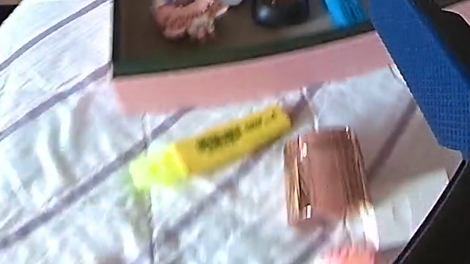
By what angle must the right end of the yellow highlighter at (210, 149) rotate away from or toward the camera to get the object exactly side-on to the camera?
turn it toward the camera by 12°
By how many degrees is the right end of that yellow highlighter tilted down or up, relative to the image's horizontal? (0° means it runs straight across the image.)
up by 22°
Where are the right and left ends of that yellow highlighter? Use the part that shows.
(287, 114) and (131, 177)
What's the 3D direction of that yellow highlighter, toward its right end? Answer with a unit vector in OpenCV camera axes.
x=0.88, y=-0.40, z=0.26
